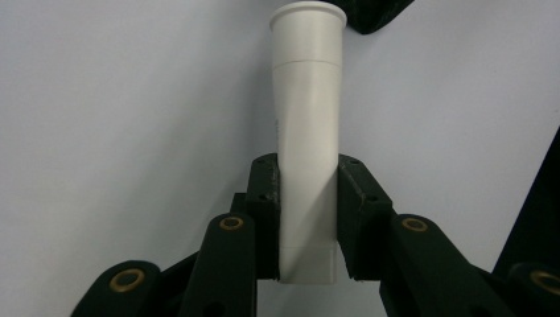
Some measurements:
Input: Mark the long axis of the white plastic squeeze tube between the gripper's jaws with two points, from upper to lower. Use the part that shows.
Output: [308, 1] and [307, 283]
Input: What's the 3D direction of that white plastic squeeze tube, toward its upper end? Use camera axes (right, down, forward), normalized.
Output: [0.00, -1.00, -0.02]
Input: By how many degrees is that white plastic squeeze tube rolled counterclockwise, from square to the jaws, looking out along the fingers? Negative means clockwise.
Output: 0
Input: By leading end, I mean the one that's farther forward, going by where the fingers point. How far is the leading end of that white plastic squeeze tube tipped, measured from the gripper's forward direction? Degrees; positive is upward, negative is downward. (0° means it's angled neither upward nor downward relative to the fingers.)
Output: 74
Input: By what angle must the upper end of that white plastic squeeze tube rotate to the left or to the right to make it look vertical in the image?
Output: 0°
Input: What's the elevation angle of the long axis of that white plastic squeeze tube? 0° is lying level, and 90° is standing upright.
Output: 5°
